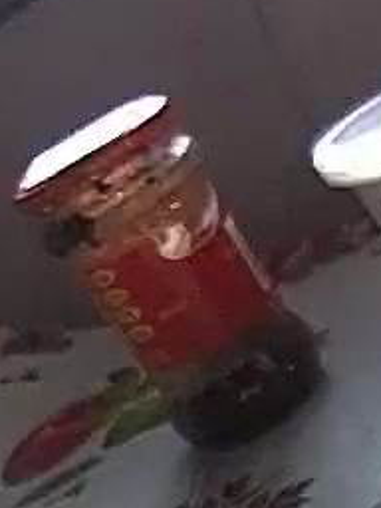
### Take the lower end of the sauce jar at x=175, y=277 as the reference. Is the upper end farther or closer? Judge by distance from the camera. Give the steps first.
Ends: upper x=86, y=125; lower x=266, y=431
Axis, lower to upper (right, down, forward): [-0.49, -0.84, -0.24]
Result: closer

